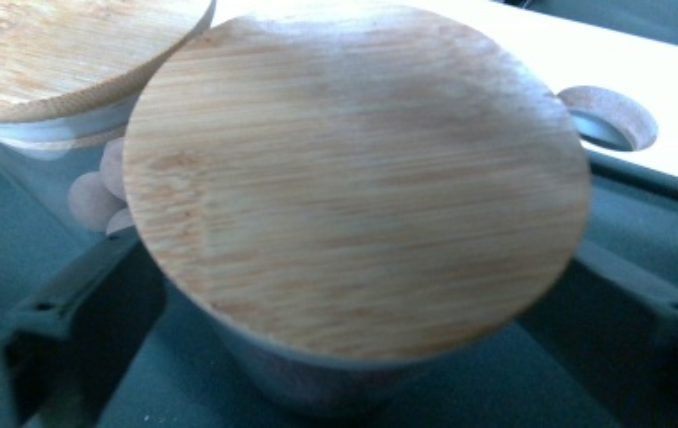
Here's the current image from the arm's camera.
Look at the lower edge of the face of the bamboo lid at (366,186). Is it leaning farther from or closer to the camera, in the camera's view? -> Closer.
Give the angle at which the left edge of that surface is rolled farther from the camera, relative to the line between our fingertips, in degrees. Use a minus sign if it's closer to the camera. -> -1
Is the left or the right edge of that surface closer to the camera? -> Left.
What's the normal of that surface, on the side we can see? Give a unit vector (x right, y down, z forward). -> x=0.11, y=-0.49, z=-0.86
